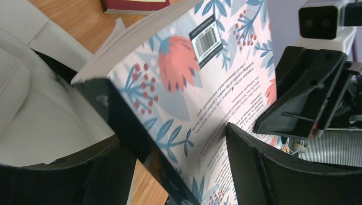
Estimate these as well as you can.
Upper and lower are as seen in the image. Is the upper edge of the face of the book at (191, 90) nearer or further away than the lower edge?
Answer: nearer
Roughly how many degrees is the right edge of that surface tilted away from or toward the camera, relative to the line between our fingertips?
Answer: 43° away
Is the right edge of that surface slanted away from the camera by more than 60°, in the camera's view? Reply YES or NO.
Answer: NO
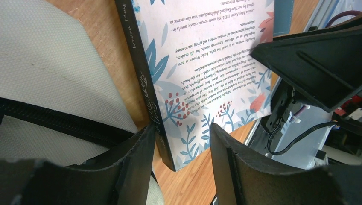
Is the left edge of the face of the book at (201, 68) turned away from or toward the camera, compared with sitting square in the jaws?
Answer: toward
